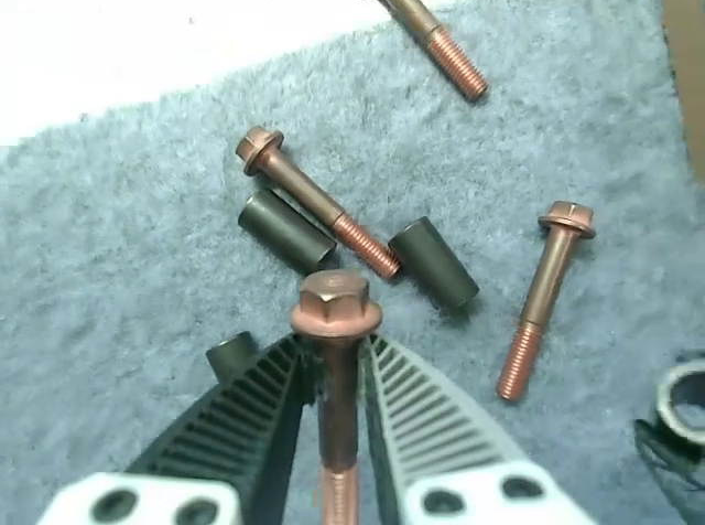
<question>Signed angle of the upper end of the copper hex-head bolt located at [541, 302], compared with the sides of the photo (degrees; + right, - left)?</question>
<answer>20</answer>
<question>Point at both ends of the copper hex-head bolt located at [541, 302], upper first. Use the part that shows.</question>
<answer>[577, 203] and [507, 400]</answer>
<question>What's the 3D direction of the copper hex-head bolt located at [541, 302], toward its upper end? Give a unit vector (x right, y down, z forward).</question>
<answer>[0.33, -0.94, -0.03]</answer>
